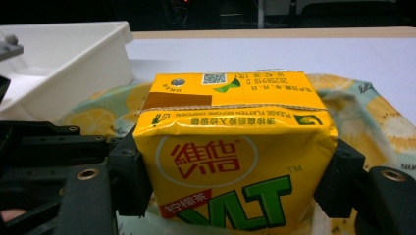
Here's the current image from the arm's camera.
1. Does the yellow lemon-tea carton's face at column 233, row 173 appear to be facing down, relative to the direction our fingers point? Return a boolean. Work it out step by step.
Normal (right, down, forward): (-0.04, 0.51, -0.86)
Fingers: (-0.01, -0.31, 0.95)
Result: true
